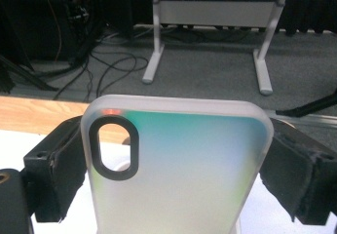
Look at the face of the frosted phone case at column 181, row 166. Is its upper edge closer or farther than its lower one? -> Closer
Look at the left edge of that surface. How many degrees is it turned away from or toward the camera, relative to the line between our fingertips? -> Away from the camera by 2 degrees
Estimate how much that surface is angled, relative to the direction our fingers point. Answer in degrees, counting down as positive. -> 10
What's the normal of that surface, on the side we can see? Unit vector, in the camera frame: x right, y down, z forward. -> [0.05, 0.46, -0.88]
